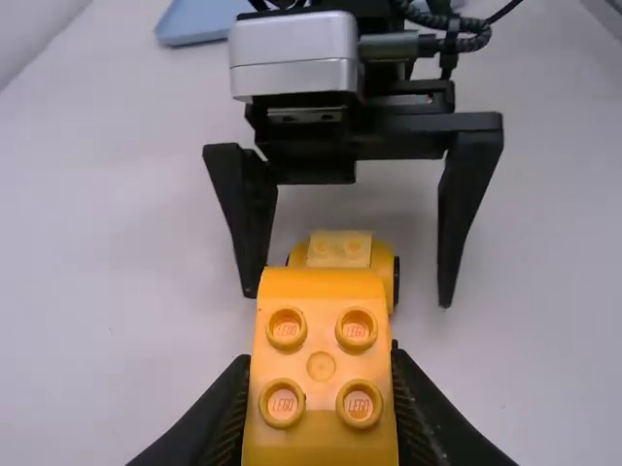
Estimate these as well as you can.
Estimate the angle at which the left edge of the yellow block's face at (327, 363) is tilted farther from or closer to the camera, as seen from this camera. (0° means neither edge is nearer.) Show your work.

Normal (right, down, forward): [-0.06, -0.52, -0.85]
Result: 2° farther.

